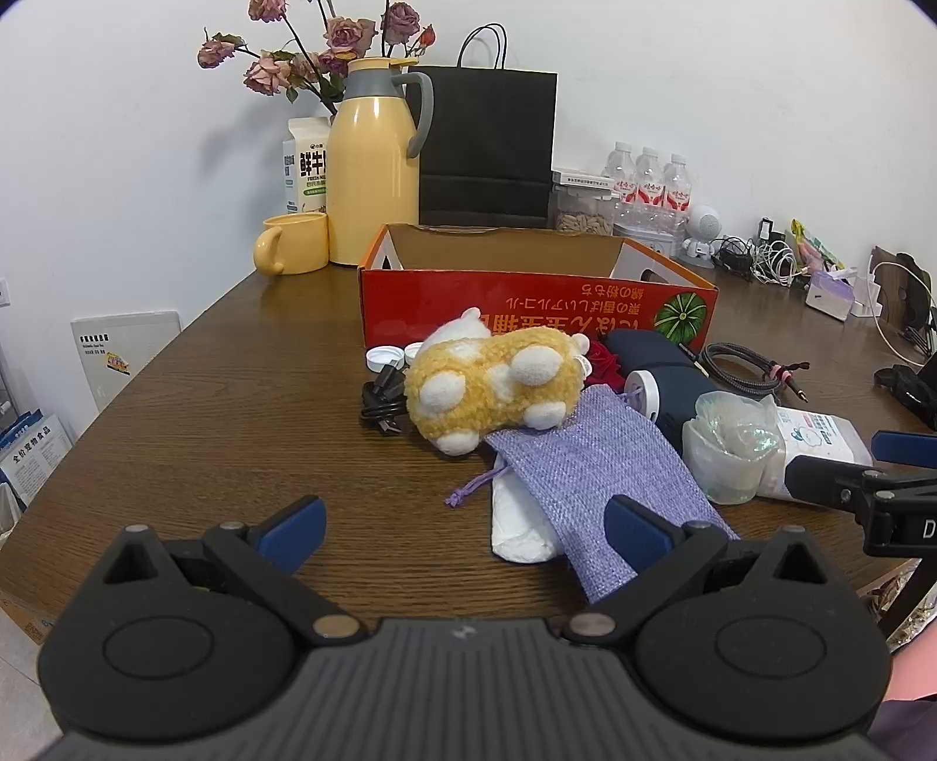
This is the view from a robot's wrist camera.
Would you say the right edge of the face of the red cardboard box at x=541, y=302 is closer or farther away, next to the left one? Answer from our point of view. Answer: Farther away
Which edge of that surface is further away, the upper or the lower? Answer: The lower edge
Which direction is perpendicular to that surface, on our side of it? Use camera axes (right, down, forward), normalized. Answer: (0.09, 0.53, -0.84)
